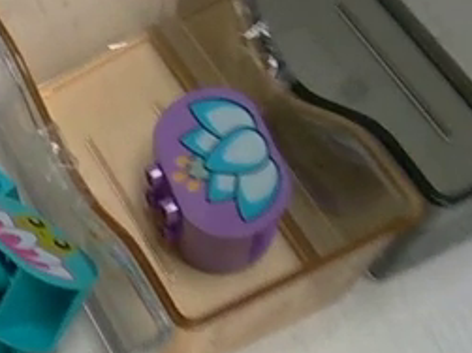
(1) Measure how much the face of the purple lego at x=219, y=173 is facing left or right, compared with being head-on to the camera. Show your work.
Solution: Normal (right, down, forward): x=0.06, y=-0.48, z=-0.87
Result: 3 deg right
